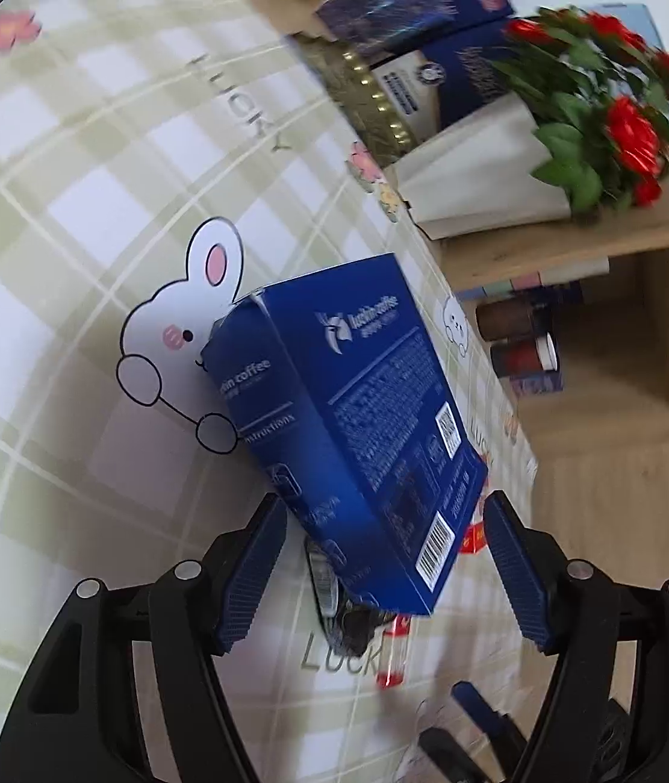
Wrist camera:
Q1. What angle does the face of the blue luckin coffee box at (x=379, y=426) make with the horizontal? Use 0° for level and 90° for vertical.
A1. 3 deg

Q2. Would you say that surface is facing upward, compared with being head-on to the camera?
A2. Yes

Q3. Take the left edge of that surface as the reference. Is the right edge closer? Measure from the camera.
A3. No

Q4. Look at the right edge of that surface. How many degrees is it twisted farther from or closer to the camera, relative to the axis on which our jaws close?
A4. Farther by 56 deg

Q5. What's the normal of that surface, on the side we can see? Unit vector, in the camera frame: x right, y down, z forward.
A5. x=0.76, y=-0.21, z=-0.62

